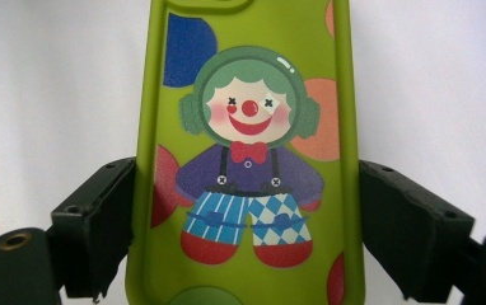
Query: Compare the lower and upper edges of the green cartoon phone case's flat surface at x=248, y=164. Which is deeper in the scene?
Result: Upper.
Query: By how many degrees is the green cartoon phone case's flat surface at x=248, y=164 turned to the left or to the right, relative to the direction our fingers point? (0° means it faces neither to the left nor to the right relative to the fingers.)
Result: 1° left.
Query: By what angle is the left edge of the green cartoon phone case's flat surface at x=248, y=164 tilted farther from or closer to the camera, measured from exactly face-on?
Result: 6° closer.
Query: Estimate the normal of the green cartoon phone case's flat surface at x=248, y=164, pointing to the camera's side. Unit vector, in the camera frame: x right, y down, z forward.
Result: [0.09, -0.20, -0.98]
